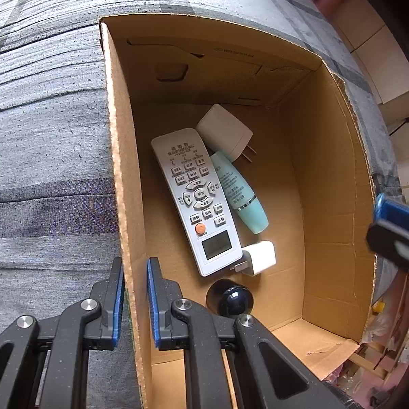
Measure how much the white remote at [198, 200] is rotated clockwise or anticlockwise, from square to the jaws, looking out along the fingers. anticlockwise by 22°
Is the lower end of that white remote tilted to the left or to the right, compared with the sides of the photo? right
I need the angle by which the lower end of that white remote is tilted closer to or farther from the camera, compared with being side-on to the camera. farther by 5°
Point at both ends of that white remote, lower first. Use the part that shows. [221, 270] and [171, 131]
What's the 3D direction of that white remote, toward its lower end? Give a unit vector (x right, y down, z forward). x=0.33, y=0.94, z=0.10
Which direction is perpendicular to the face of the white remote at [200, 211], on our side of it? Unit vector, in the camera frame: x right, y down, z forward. x=0.37, y=-0.04, z=-0.93
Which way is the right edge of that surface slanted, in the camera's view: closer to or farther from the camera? farther
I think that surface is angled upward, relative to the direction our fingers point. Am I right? yep
